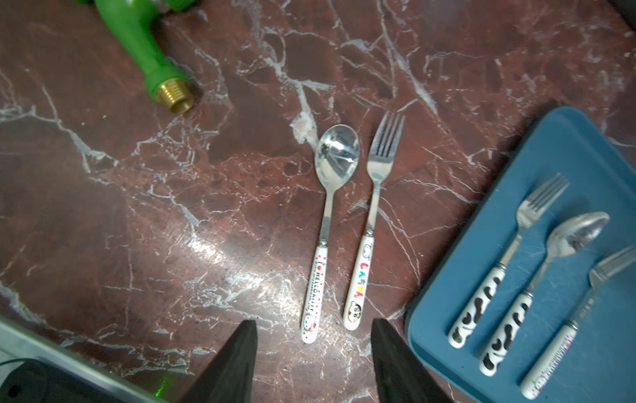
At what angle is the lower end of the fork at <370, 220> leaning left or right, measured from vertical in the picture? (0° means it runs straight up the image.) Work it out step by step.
Ends: lower <351, 330>; upper <389, 112>
Result: left by 10°
